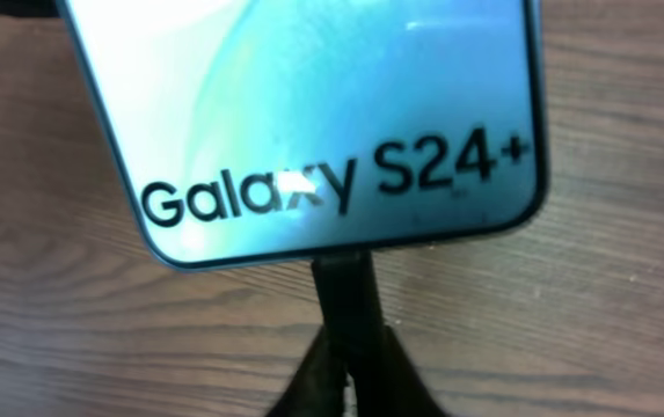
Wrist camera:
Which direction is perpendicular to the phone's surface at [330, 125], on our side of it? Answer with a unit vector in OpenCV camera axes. [-0.23, 0.26, -0.94]
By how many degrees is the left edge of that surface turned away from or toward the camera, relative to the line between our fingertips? 8° away from the camera
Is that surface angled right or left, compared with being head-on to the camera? left
